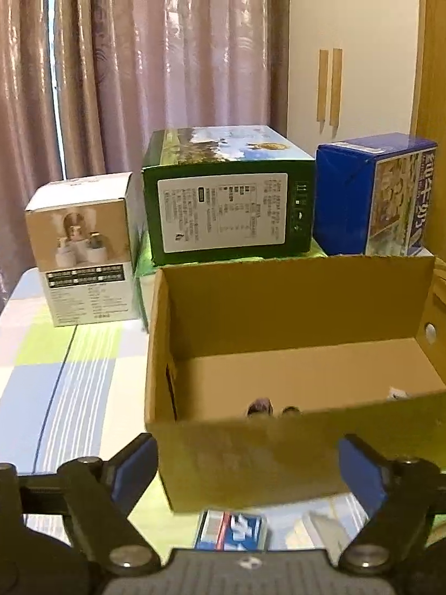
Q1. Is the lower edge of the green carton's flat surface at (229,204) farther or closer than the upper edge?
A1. Farther.

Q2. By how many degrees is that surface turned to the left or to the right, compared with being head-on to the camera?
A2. Right by 8 degrees.

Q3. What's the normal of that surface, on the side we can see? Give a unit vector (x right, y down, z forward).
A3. (0.12, 0.51, -0.85)

